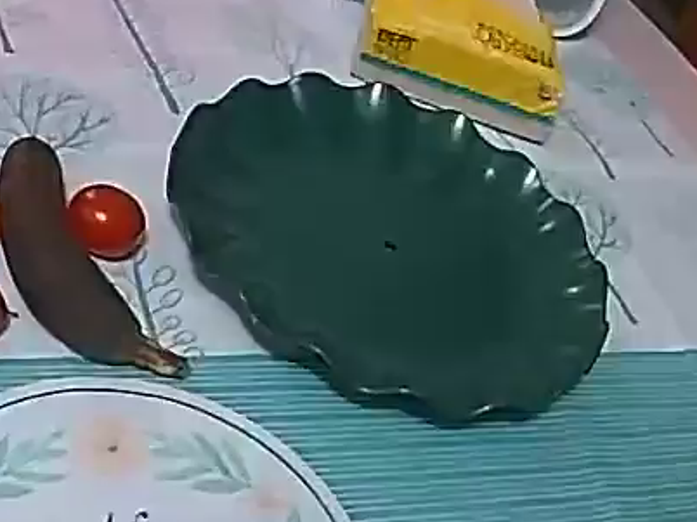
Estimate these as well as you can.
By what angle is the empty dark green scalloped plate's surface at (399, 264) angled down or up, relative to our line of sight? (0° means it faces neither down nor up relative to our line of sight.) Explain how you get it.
Normal (right, down, forward): (0.29, -0.75, -0.60)
Result: 52° up.
